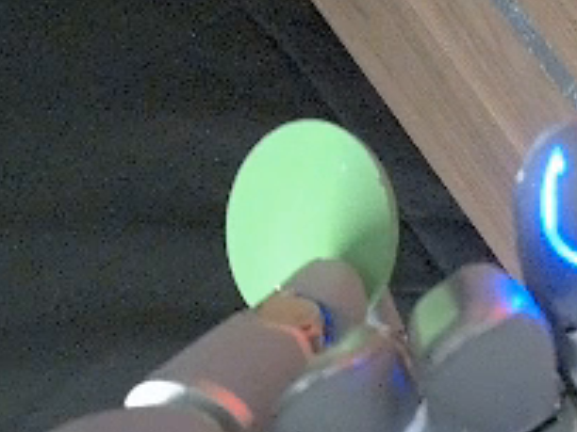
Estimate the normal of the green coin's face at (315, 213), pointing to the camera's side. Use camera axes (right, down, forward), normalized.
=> x=-0.44, y=-0.27, z=-0.86
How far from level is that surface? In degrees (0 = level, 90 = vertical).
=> 72 degrees
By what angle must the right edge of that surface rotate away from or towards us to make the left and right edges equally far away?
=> turn it away from us by 25 degrees
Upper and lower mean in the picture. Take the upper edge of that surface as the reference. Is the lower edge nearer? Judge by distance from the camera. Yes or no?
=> yes
